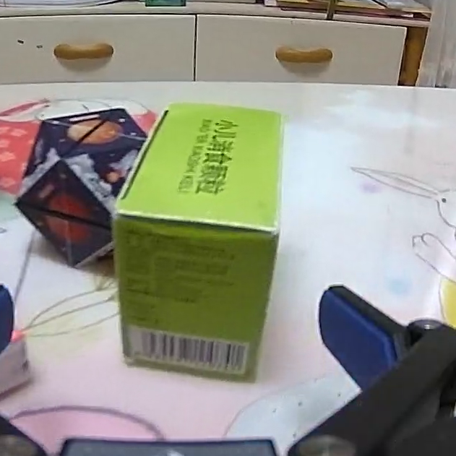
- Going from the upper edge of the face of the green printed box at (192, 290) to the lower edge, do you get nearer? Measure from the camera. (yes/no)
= no
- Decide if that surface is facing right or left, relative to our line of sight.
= left
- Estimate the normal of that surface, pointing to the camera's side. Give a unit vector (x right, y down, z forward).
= (-0.11, 0.56, -0.82)
